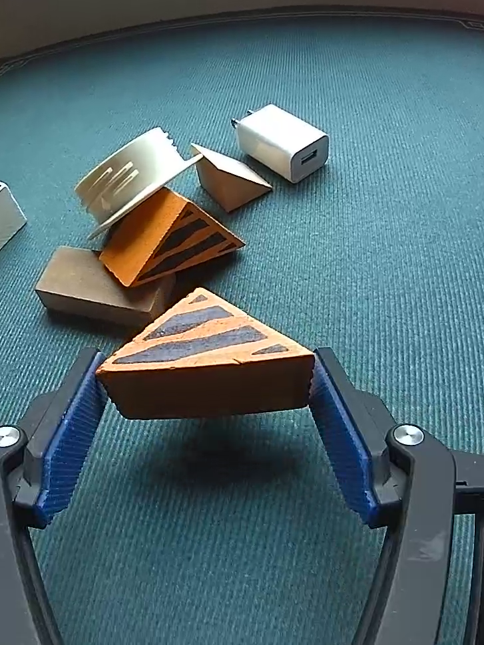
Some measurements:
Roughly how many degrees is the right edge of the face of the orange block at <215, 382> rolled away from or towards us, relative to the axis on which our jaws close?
0 degrees.
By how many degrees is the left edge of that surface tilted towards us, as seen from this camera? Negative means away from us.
0
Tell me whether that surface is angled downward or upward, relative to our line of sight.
Down.
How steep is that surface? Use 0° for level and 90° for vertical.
71 degrees.
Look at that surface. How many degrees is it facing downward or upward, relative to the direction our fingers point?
Down by 14 degrees.
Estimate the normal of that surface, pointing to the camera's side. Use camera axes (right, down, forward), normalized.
x=0.06, y=0.63, z=-0.78
